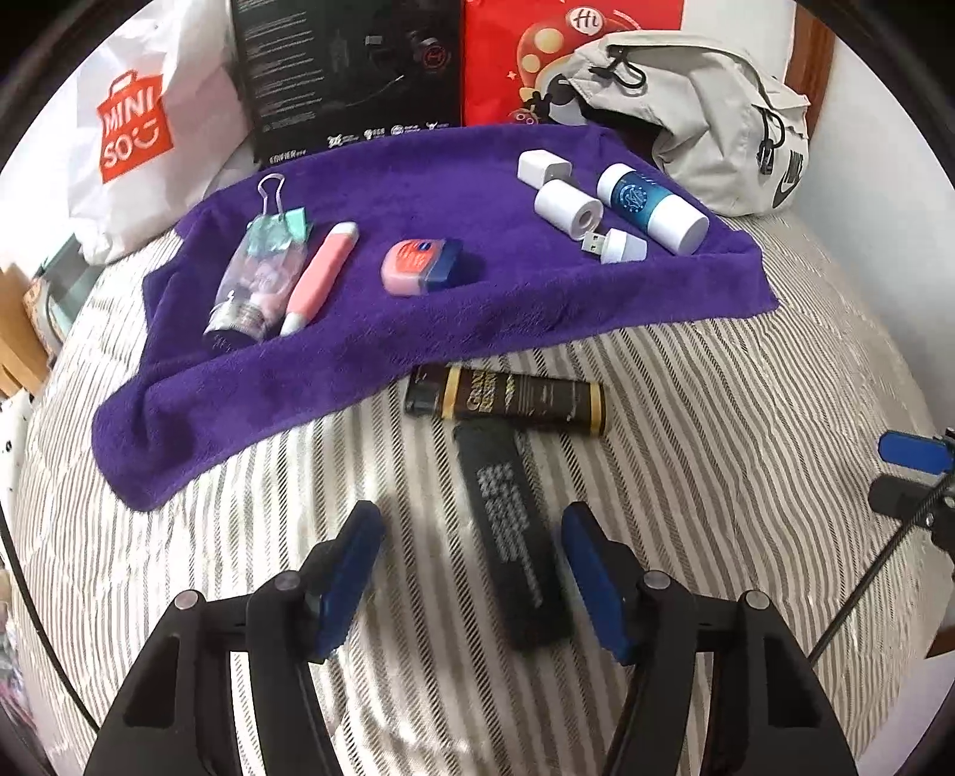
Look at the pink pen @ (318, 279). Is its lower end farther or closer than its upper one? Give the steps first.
Ends: lower (287, 338); upper (353, 222)
Axis, upper to lower (right, down, forward): x=-0.12, y=0.84, z=-0.52
Result: Closer

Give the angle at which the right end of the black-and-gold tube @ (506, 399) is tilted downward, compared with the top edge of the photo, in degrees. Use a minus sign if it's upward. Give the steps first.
Ends: right (606, 416); left (406, 383)
Result: 9

